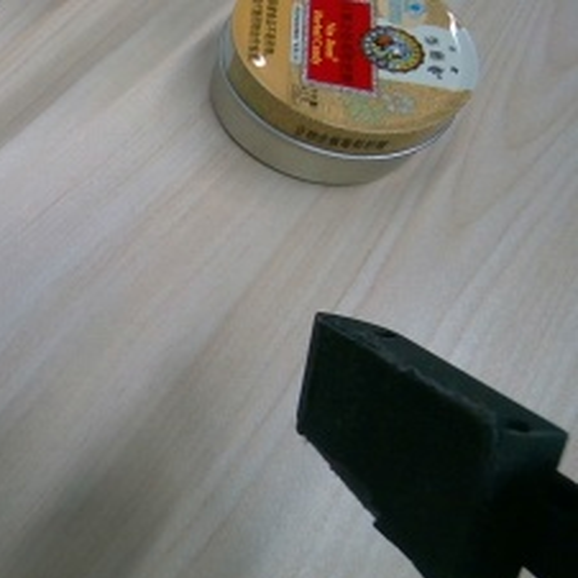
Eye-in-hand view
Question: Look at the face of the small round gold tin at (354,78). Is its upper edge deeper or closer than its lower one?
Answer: deeper

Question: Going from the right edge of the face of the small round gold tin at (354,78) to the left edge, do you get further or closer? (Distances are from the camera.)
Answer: closer

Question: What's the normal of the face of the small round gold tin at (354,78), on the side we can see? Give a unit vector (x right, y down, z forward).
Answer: (0.39, -0.42, -0.82)

